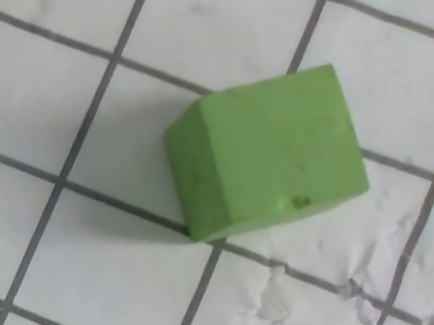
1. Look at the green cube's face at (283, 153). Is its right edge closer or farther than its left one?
farther
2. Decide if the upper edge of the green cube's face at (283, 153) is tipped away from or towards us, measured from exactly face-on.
away
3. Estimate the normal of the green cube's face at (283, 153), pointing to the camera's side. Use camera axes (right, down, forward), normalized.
x=0.28, y=-0.24, z=-0.93
